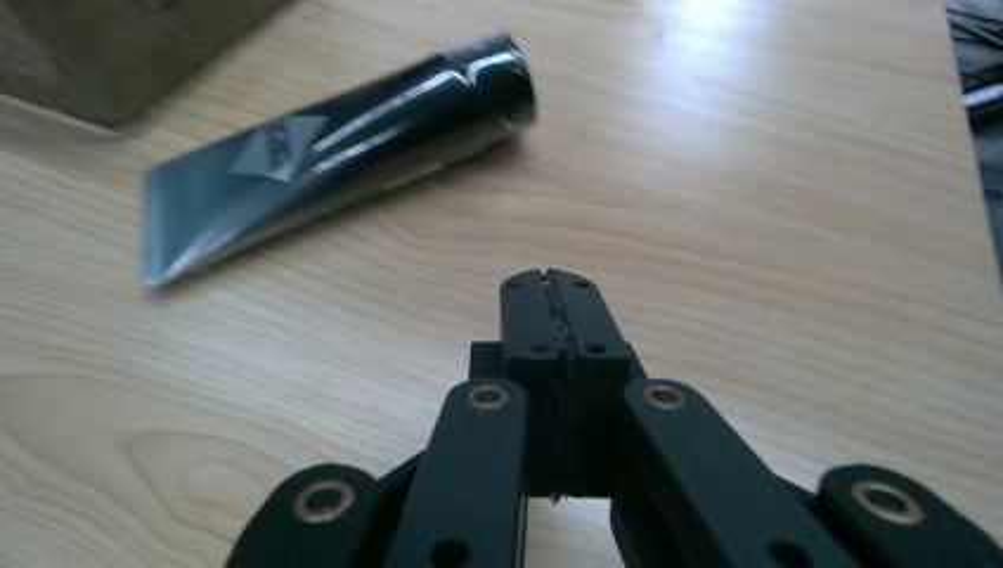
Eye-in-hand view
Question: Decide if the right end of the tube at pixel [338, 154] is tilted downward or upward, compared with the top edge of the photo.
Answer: Up.

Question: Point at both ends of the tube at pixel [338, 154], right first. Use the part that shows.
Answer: [531, 76] and [116, 244]

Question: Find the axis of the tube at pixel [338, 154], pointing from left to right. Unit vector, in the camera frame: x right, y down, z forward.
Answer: x=0.91, y=-0.40, z=0.10

